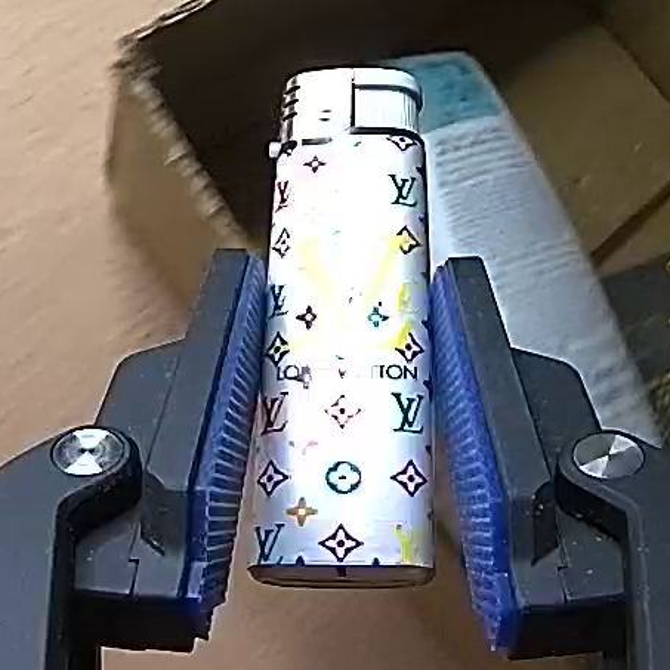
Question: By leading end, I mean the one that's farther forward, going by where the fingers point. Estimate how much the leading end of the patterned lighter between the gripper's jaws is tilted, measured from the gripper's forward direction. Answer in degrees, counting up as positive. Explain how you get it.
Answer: Ends: upper 360,66; lower 331,589
Axis, lower to upper (right, down, forward): [0.06, -0.95, 0.32]
Fingers: [0.00, -0.56, 0.83]
Result: 38

